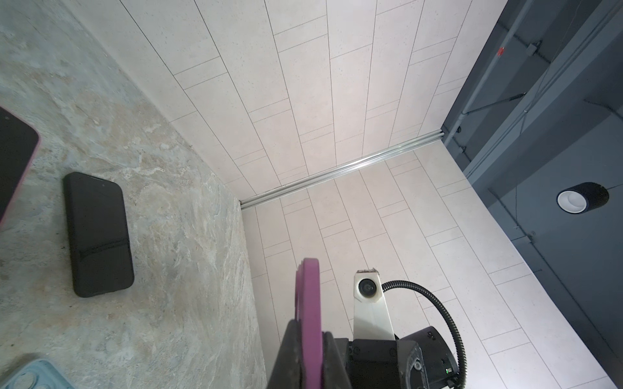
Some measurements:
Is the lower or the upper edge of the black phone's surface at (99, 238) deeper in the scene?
Upper
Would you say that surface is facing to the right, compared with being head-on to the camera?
Yes
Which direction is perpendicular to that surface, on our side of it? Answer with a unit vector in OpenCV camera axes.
x=0.96, y=-0.29, z=0.02
